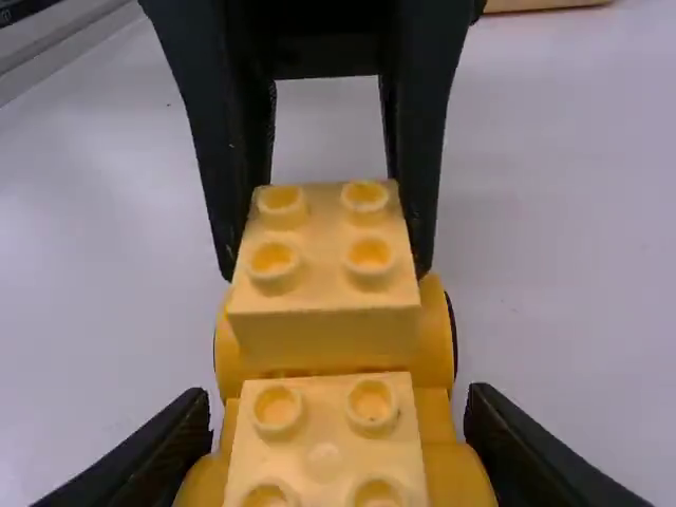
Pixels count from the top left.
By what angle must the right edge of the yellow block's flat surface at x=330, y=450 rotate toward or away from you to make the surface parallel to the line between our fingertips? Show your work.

Normal (right, down, forward): (-0.06, -0.70, -0.71)
Line between the fingertips: (1.00, -0.01, -0.01)
Result: Turn it 2° away from me

